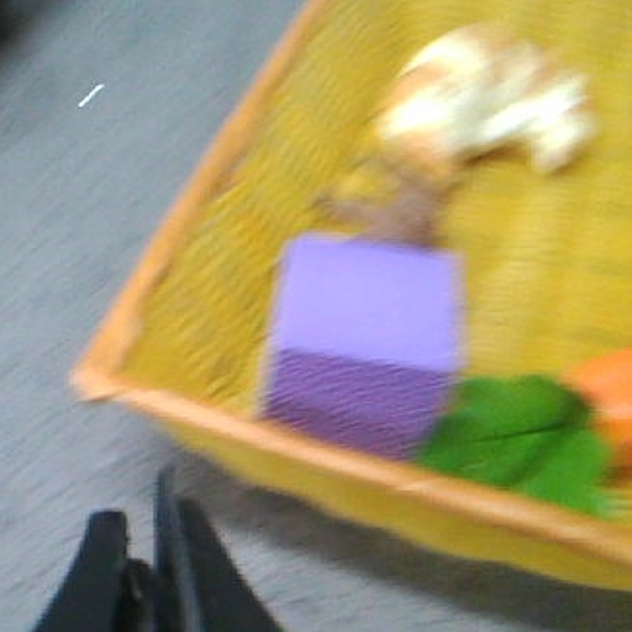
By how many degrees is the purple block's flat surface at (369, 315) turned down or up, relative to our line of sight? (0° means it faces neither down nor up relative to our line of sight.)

up by 45 deg

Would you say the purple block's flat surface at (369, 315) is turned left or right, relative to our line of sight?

right

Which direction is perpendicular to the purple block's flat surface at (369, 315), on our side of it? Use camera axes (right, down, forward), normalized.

[0.13, -0.69, -0.71]

